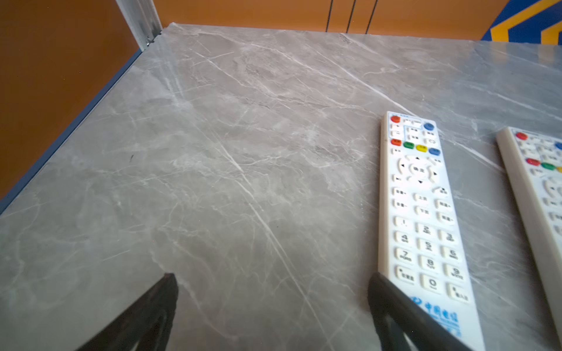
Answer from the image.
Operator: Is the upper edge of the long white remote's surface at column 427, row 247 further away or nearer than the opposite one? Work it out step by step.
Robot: Normal (right, down, forward): [-0.02, -0.58, -0.81]
Result: further away
